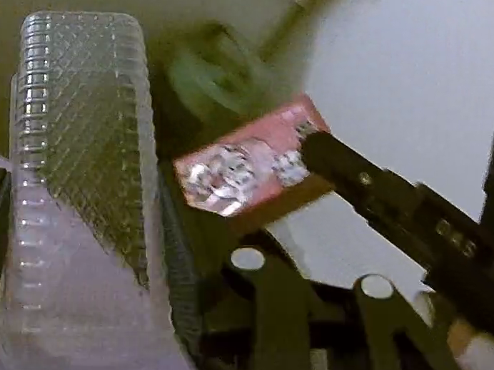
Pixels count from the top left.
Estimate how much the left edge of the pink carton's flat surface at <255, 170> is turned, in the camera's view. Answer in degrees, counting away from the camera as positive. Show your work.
Normal (right, down, forward): [-0.16, -0.27, -0.95]
Result: 9
